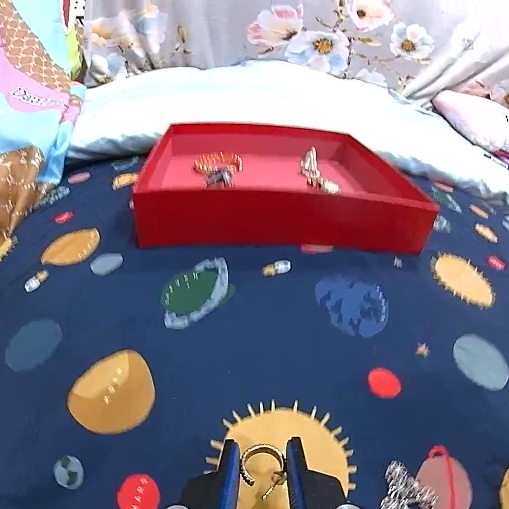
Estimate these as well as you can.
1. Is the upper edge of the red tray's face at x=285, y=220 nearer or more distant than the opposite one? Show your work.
Normal (right, down, forward): (0.10, 0.58, -0.81)
Result: nearer
